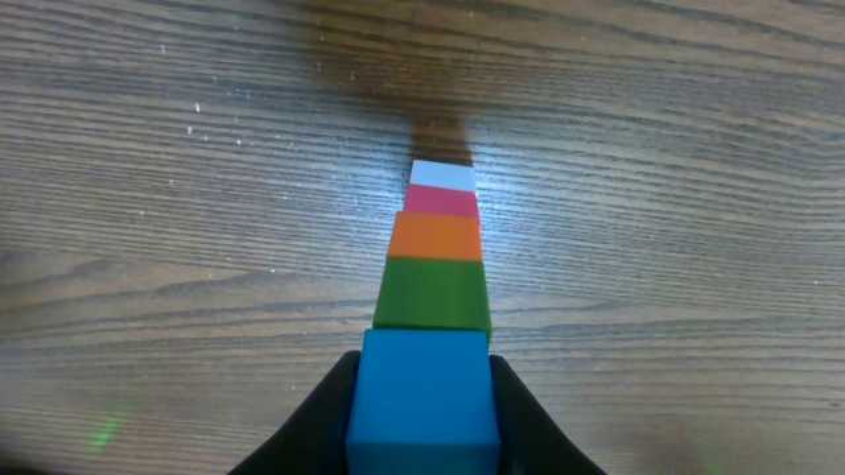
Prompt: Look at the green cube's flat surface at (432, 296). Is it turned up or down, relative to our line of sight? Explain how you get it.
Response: Normal (right, down, forward): x=0.05, y=-0.84, z=-0.54
Result: Up

